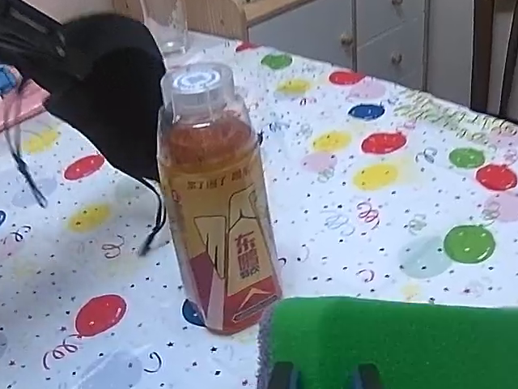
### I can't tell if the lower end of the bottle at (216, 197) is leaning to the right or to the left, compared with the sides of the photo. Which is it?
Right

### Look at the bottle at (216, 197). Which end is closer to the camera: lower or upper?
Upper

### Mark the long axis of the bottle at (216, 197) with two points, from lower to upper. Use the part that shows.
(241, 331) and (194, 63)

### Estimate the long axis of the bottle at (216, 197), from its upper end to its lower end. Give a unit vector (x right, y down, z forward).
x=0.12, y=0.88, z=0.46

